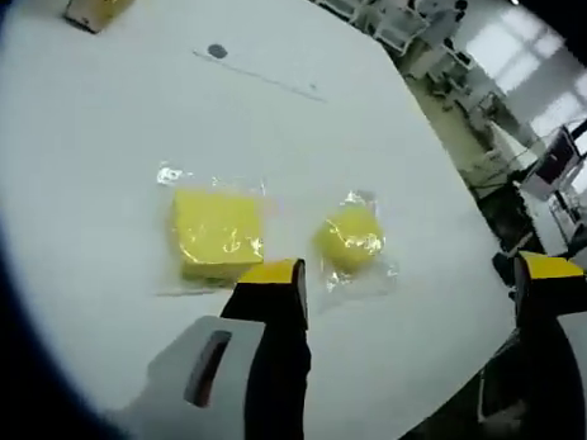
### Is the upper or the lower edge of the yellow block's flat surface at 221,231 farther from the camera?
upper

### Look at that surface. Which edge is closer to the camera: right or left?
left

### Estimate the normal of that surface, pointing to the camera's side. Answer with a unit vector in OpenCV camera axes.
[0.42, -0.45, -0.79]

